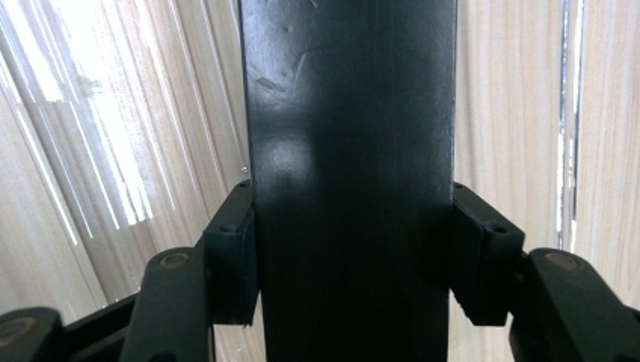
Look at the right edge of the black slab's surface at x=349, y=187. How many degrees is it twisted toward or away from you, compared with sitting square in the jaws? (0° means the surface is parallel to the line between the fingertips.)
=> 0°
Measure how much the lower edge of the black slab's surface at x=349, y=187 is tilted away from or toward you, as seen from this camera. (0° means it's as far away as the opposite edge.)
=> 10° away
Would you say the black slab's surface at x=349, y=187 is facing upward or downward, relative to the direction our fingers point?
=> up
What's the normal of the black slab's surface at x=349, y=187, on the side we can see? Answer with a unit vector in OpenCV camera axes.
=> (0.01, 0.15, -0.99)
